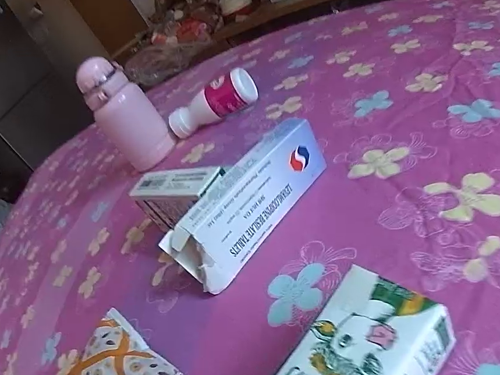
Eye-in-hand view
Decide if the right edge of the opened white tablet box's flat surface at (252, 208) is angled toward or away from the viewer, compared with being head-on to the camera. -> Away
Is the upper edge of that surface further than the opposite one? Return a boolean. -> False
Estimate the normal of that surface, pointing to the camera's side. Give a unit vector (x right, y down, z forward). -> (0.57, 0.14, -0.81)
